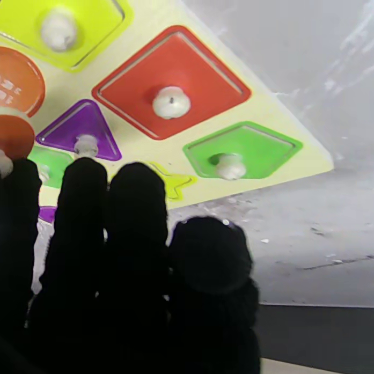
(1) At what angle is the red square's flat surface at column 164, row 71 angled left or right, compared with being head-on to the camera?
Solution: right by 3 degrees
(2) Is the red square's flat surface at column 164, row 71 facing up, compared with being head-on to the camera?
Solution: no
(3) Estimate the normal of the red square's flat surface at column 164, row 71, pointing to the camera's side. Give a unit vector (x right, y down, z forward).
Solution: (0.02, 0.85, -0.52)
